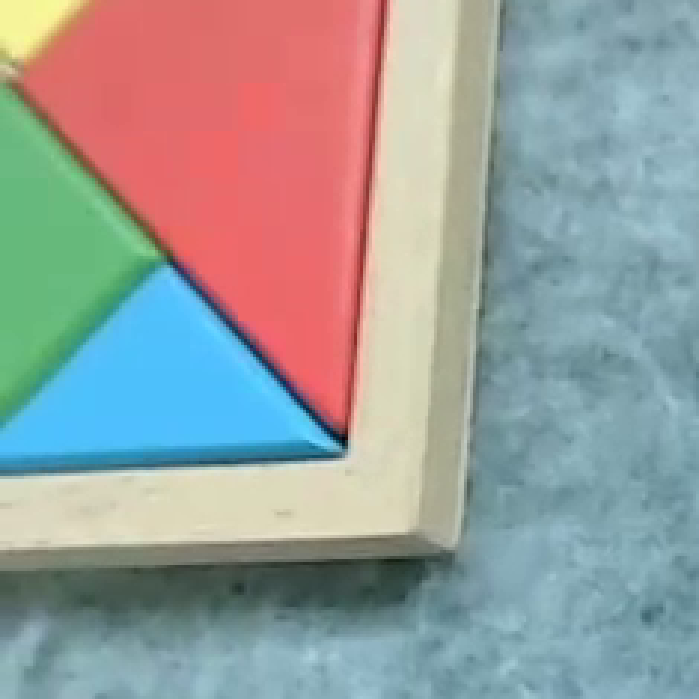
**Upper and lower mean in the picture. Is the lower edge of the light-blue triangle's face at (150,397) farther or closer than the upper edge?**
Closer.

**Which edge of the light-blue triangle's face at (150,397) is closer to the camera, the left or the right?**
Right.

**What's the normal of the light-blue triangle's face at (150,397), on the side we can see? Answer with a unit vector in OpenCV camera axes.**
(-0.54, -0.34, -0.77)

